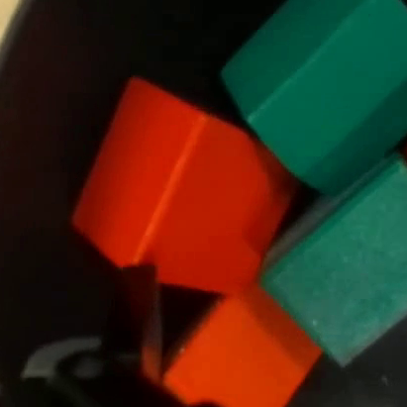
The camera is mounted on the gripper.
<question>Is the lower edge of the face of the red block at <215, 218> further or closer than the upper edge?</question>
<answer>further</answer>
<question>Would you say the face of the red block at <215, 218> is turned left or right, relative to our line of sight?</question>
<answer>right</answer>
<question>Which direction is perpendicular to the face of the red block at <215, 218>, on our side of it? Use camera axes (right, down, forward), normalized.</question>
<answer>[0.54, 0.42, -0.73]</answer>
